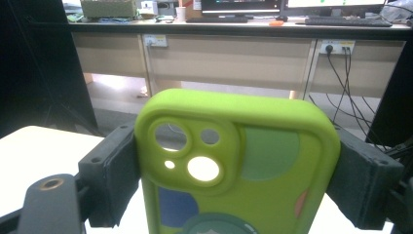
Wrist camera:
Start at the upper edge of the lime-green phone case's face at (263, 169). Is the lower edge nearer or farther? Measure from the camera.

Farther.

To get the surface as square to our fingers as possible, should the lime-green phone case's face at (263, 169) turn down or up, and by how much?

Turn it up by 3°.

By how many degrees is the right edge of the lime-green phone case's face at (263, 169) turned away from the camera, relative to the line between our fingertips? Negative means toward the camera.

-7

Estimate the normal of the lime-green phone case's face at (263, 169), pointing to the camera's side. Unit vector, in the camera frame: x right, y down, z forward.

(-0.11, 0.35, -0.93)

